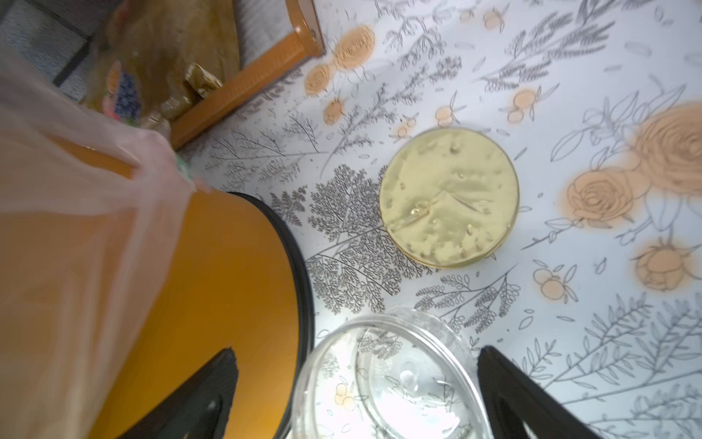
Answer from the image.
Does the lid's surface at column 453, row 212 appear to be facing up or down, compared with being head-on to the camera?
up
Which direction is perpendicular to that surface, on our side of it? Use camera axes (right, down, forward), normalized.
[-0.32, -0.12, -0.94]
